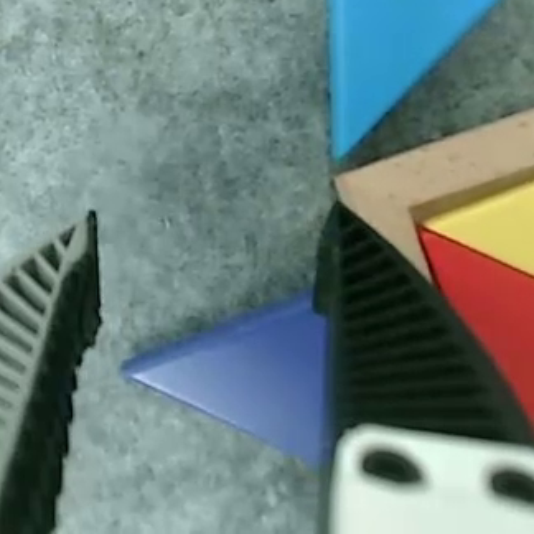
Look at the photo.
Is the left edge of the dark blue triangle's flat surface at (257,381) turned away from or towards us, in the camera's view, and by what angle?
1° towards
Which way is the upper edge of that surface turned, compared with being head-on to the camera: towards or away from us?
Towards
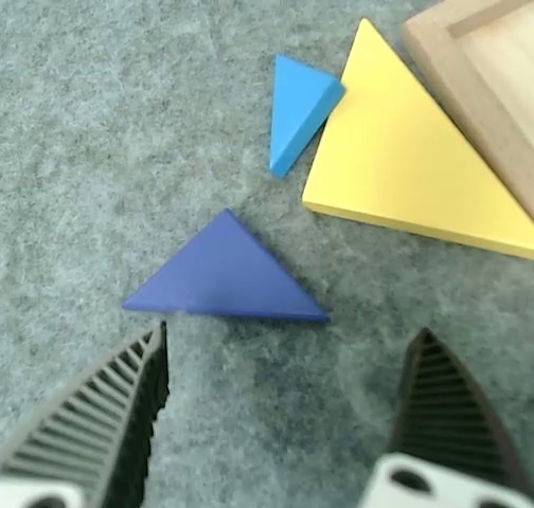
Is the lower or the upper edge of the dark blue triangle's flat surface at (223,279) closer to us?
Lower
